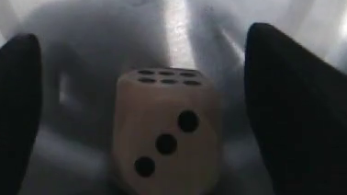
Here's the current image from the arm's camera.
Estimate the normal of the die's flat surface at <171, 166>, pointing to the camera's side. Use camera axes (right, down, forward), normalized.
(0.06, 0.08, -1.00)
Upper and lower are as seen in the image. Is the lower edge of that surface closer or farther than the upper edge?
farther
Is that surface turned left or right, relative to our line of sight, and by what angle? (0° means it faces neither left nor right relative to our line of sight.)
3 degrees right
